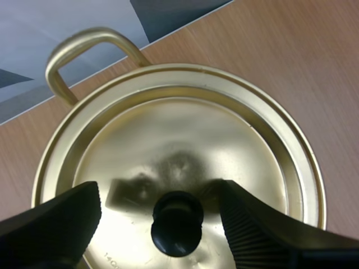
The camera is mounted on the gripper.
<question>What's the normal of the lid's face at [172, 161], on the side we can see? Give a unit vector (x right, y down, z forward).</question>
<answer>(-0.05, -0.06, -1.00)</answer>
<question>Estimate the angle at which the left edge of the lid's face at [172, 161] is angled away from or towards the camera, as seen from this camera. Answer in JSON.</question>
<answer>{"direction": "away", "degrees": 4}</answer>
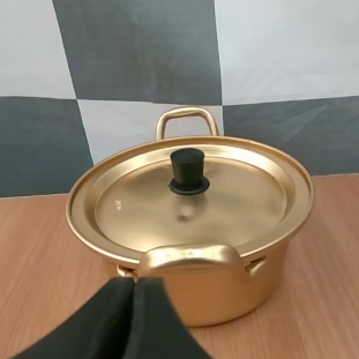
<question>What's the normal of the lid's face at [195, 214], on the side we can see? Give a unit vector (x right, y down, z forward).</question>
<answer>(-0.03, -0.89, -0.46)</answer>
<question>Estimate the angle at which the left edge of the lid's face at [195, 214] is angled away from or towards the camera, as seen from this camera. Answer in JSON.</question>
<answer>{"direction": "away", "degrees": 2}</answer>
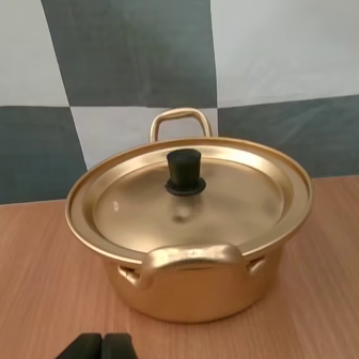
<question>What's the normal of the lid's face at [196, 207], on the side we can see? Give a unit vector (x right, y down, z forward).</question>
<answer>(-0.05, -0.89, -0.45)</answer>
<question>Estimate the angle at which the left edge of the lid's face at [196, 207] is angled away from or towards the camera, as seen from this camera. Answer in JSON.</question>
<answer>{"direction": "away", "degrees": 2}</answer>
